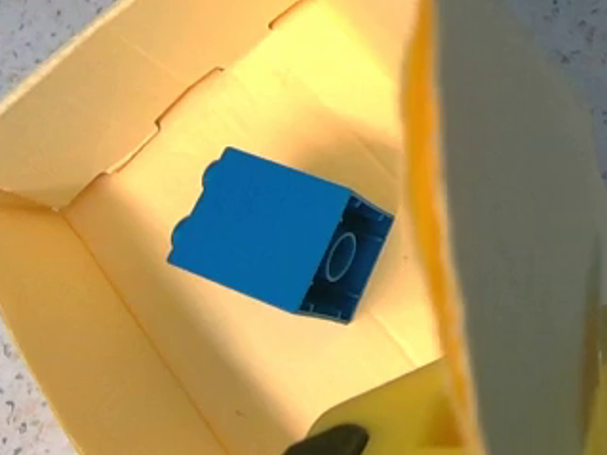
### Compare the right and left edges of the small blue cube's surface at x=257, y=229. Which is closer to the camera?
the right edge

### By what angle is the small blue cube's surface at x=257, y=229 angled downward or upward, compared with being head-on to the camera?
9 degrees upward

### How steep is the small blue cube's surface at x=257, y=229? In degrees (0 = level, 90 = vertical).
5 degrees

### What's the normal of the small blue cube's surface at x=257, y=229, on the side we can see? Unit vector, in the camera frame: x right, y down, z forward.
[-0.40, -0.14, -0.91]

